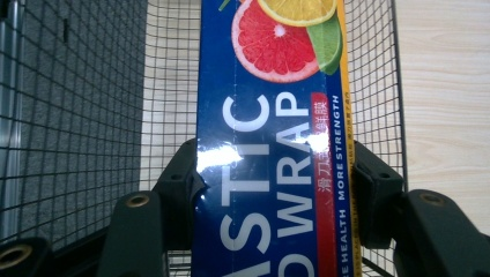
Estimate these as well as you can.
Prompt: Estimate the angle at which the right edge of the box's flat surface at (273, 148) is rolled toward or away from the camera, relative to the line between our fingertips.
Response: 0 degrees

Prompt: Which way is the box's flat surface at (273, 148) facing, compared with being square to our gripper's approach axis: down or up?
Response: up

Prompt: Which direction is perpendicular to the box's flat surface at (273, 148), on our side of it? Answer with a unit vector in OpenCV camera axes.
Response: x=0.00, y=-0.17, z=-0.98

